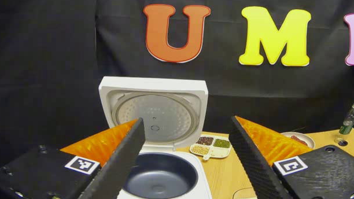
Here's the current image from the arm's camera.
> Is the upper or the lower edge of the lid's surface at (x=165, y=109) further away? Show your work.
Normal (right, down, forward): x=0.01, y=0.61, z=-0.79
Result: the lower edge
